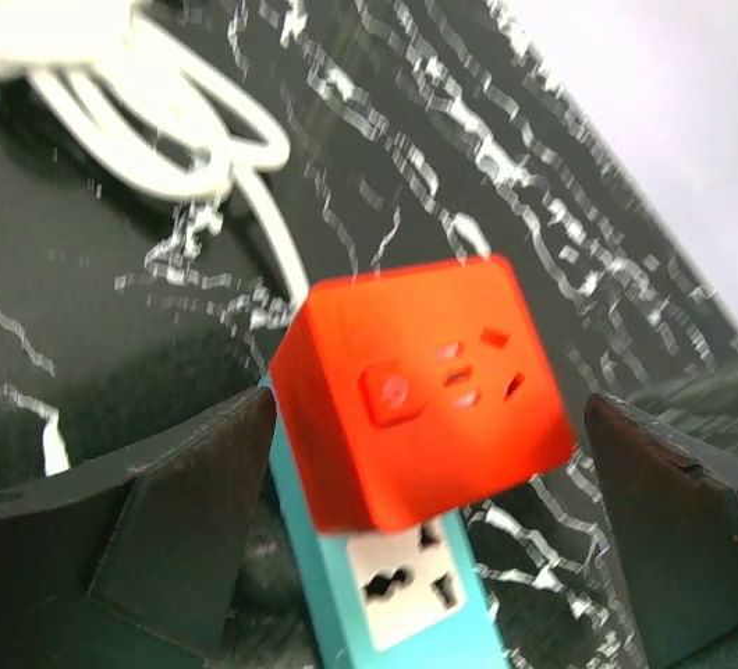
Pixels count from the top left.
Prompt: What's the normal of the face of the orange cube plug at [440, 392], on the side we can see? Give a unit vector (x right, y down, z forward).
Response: (0.29, -0.30, -0.91)

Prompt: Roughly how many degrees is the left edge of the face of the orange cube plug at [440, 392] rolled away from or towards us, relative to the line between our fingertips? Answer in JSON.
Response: {"direction": "towards", "degrees": 23}

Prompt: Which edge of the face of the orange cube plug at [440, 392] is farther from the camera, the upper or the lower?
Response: upper

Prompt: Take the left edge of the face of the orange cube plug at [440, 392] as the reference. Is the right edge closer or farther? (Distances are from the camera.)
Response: farther

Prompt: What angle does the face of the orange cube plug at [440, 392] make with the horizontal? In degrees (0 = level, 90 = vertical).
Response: 5 deg

